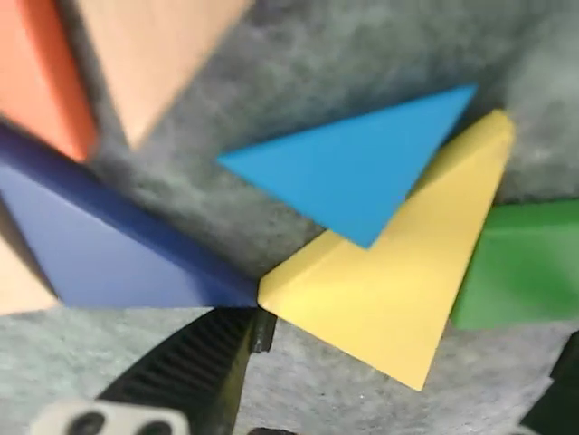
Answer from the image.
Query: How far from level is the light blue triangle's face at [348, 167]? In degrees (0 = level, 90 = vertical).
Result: 14°
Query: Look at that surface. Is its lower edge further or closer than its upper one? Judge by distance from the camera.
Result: further
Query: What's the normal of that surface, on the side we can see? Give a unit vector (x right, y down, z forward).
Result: [-0.10, 0.44, -0.89]
